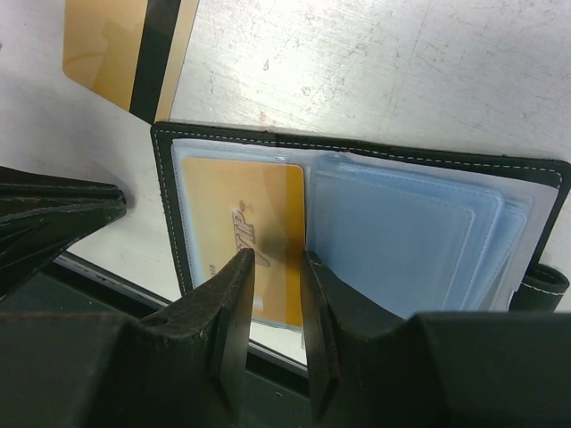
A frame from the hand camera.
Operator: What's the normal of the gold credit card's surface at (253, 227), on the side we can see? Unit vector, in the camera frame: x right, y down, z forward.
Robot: (-0.39, 0.43, -0.81)
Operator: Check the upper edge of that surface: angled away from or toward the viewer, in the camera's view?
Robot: Toward the viewer.
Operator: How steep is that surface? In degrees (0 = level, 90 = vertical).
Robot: 6°.
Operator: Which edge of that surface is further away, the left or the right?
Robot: The left edge.
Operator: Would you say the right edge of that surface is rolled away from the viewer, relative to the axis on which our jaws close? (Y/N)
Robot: N
